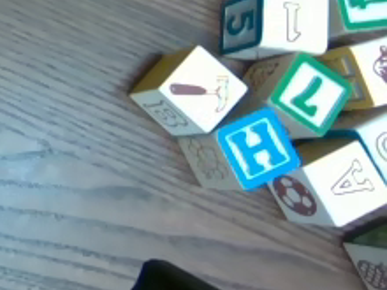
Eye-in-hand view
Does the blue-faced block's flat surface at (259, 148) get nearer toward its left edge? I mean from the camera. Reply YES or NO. YES
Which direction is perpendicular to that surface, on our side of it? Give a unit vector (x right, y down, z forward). x=0.53, y=-0.05, z=-0.85
